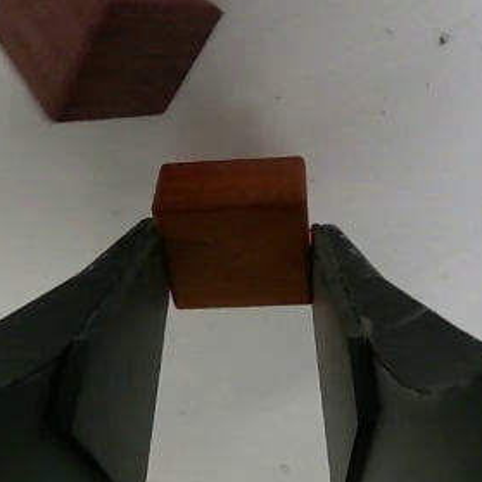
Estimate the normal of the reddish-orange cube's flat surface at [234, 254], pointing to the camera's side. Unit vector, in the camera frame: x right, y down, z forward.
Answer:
[-0.12, 0.65, -0.75]
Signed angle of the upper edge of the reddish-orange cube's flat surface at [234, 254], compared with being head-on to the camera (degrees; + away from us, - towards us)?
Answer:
-42
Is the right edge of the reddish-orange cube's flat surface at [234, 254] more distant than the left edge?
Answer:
no
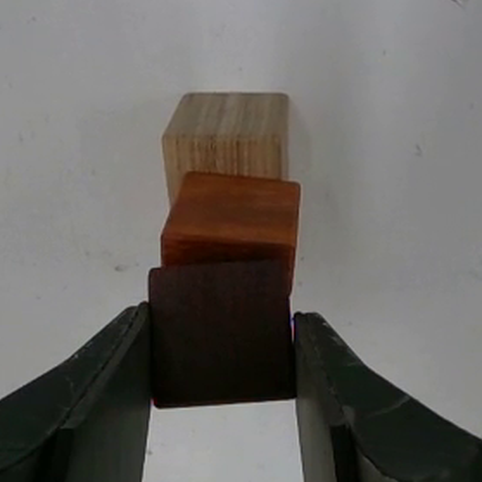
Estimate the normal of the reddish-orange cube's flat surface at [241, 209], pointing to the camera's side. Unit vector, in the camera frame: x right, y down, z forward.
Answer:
[0.02, -0.79, -0.61]
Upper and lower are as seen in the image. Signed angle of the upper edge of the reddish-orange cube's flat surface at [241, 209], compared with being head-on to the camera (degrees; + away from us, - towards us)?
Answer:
55
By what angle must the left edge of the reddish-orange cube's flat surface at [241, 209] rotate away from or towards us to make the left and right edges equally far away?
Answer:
turn it 2° away from us
